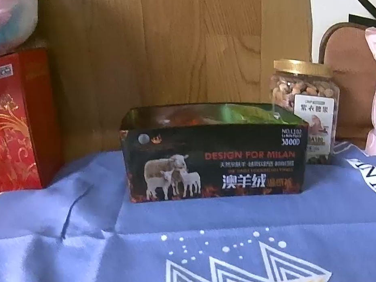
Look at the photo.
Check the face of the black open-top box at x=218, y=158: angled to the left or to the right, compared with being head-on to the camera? right
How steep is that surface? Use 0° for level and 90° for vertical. 86 degrees
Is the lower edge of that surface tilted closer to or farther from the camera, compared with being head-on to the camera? farther
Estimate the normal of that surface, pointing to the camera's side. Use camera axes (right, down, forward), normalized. x=0.08, y=0.29, z=-0.95
